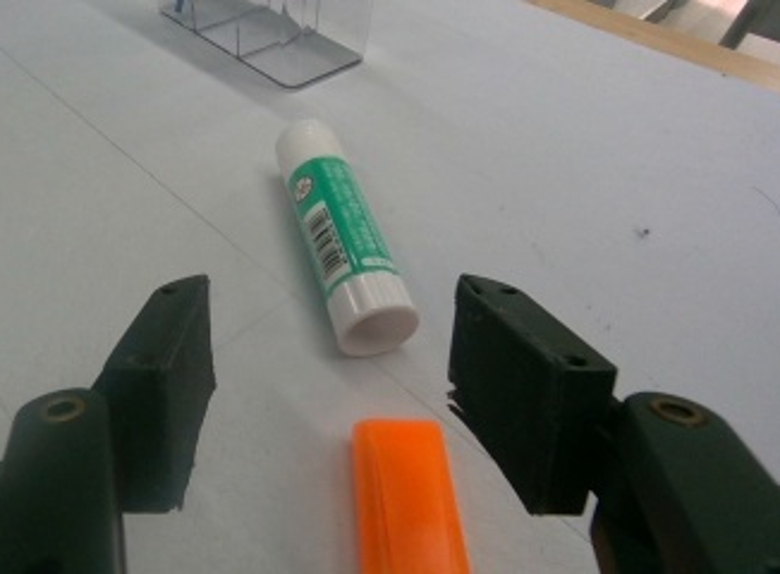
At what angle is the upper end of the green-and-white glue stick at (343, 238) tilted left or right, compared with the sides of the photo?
22 deg left
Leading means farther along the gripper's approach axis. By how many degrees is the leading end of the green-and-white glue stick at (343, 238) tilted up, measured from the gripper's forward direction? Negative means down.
34
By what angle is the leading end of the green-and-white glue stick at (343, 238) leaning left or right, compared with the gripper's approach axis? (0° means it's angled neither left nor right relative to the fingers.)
15 deg left
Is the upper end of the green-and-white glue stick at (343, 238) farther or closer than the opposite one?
farther
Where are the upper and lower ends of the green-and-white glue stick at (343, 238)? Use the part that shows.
(296, 122) and (388, 352)
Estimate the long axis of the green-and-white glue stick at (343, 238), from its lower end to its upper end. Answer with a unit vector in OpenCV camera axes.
[-0.33, -0.77, 0.54]
